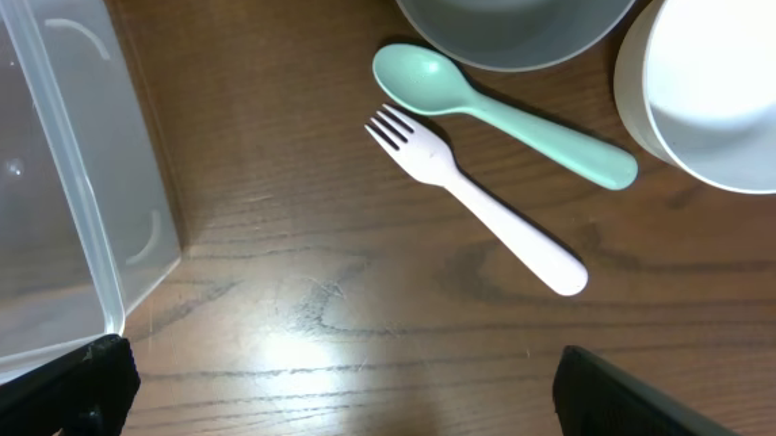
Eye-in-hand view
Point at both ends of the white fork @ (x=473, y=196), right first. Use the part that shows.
(x=580, y=289) and (x=375, y=113)
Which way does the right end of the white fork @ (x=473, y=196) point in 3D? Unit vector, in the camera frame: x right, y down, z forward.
x=0.76, y=0.63, z=0.19
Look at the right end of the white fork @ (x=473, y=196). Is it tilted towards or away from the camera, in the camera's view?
away
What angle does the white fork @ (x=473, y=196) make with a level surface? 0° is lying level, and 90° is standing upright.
1 degree
